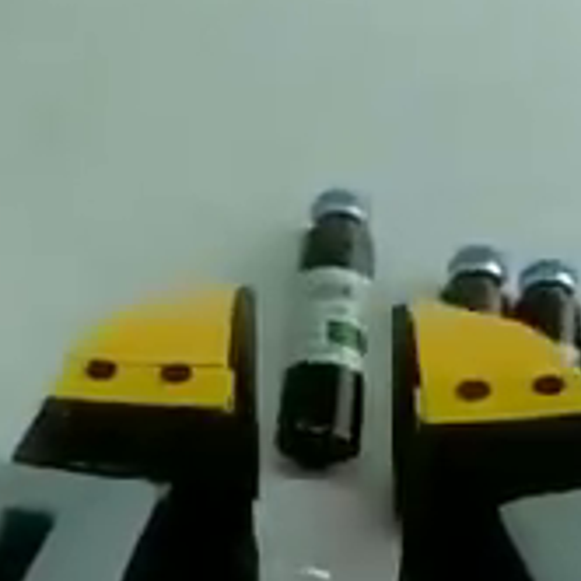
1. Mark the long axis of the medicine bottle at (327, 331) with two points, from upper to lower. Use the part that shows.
(341, 190) and (314, 471)
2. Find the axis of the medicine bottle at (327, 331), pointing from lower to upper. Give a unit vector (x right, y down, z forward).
[0.12, -0.85, 0.51]
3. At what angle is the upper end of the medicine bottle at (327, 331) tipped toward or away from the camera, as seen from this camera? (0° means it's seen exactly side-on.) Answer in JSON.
{"direction": "away", "degrees": 29}
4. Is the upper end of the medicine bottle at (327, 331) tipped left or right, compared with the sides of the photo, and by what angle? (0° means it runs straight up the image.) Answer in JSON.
{"direction": "right", "degrees": 5}
